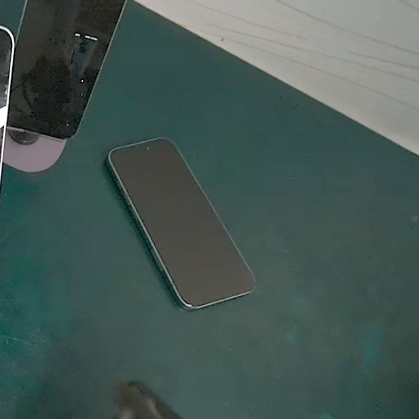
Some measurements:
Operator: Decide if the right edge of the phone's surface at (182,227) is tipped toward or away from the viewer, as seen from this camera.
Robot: away
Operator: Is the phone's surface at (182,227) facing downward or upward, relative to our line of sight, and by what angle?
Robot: 28 deg up
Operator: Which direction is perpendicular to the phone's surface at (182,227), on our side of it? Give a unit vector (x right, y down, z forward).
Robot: [0.50, -0.44, -0.75]
